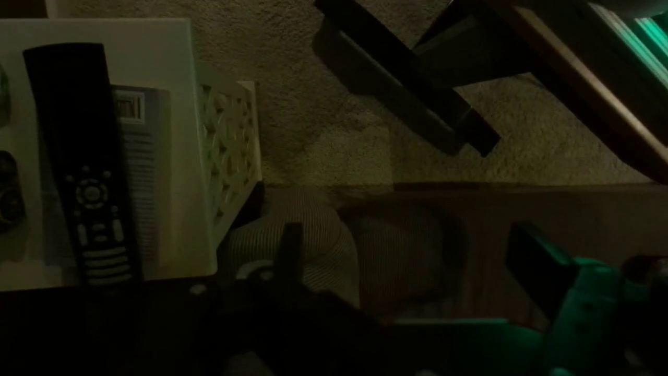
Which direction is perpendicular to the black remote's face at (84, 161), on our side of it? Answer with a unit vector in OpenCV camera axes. [0.12, 0.15, -0.98]
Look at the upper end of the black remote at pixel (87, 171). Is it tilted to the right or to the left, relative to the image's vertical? left
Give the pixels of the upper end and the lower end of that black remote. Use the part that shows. (59, 43) and (113, 288)
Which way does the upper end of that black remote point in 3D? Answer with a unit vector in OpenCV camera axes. [-0.11, -0.98, -0.16]
